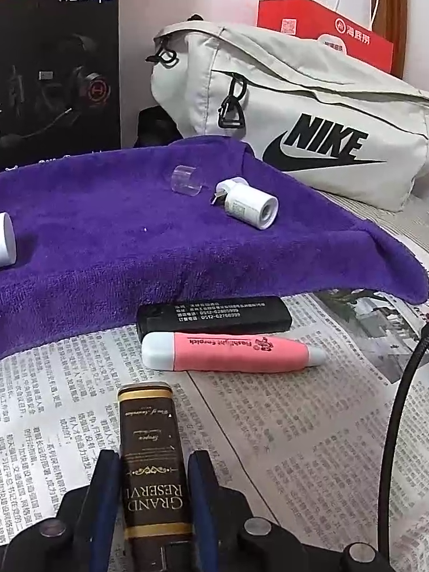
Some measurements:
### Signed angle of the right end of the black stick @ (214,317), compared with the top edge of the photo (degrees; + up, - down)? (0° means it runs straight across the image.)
3

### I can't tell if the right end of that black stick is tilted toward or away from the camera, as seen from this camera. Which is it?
away

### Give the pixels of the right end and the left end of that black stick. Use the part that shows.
(292,314) and (135,322)

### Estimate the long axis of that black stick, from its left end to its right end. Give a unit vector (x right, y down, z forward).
[0.94, -0.03, 0.33]

